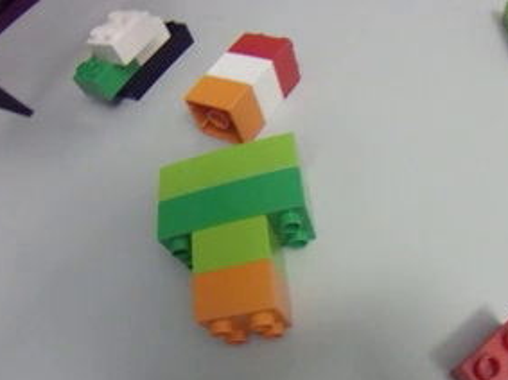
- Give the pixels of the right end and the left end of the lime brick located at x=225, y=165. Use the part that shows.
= x=296, y=149 and x=156, y=185
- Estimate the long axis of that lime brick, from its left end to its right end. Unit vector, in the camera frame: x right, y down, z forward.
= x=0.96, y=-0.22, z=-0.19
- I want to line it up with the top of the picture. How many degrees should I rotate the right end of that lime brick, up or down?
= turn it down by 14 deg
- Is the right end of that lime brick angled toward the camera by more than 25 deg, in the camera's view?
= no
